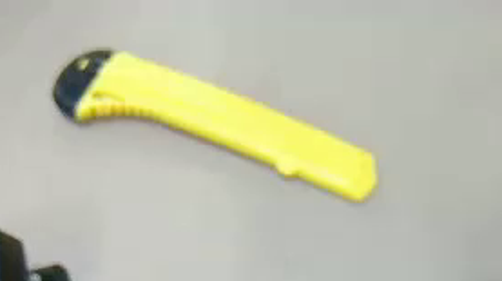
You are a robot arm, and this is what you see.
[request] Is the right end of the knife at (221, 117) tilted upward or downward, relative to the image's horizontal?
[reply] down
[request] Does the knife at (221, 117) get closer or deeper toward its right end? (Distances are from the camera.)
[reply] closer
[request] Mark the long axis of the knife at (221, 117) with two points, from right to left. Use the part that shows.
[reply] (378, 182) and (61, 64)
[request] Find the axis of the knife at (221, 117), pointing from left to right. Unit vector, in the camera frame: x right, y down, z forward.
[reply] [0.91, 0.38, -0.17]
